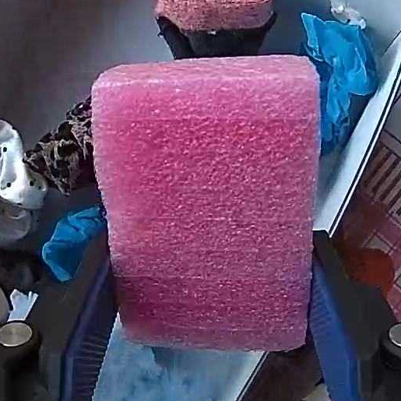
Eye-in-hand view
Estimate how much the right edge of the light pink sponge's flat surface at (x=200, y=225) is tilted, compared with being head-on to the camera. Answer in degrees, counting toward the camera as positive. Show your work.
Normal (right, down, forward): x=-0.10, y=0.37, z=-0.92
Result: 6
